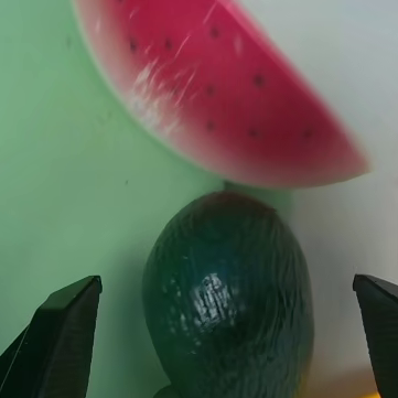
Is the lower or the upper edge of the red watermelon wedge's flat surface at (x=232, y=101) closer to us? Upper.
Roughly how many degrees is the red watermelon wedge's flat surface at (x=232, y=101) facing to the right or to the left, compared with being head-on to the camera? 14 deg left.
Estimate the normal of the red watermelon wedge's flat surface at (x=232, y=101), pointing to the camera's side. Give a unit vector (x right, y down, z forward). (-0.29, 0.49, -0.82)
